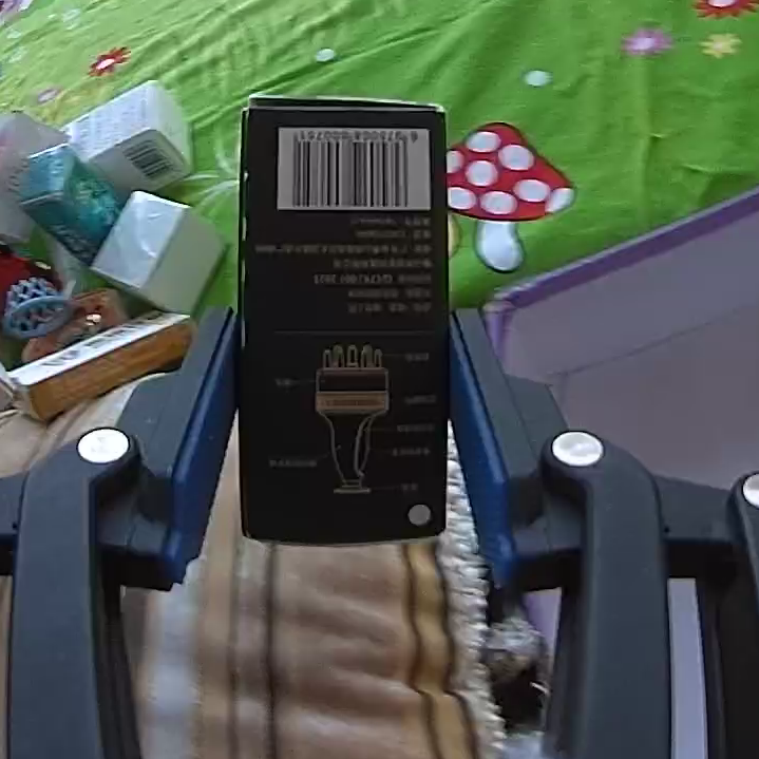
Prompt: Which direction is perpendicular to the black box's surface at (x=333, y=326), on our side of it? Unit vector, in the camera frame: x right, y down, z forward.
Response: (0.15, 0.15, -0.98)

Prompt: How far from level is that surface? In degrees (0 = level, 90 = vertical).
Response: 39°

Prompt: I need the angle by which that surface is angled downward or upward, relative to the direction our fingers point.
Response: 26° upward

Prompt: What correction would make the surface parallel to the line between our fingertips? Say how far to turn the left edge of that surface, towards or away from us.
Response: turn it 5° away from us

